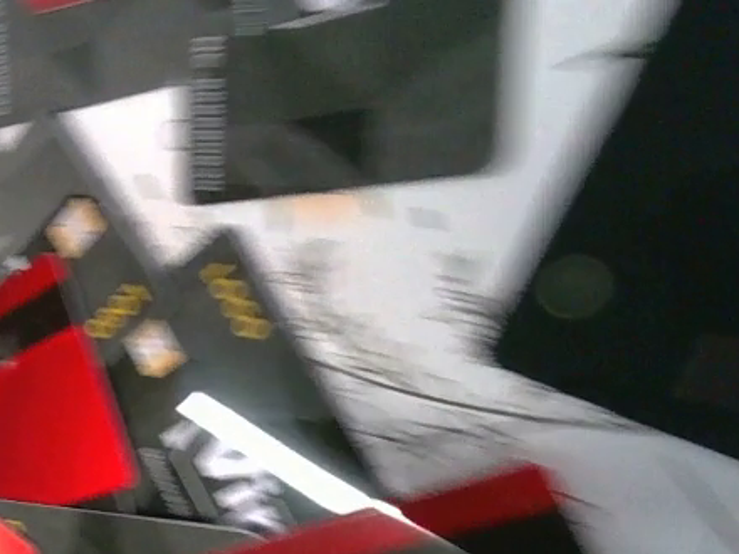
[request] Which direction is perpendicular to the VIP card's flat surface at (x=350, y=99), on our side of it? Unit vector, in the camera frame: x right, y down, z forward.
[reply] [-0.32, 0.01, -0.95]
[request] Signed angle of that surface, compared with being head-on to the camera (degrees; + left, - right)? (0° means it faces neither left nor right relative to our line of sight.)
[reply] 21
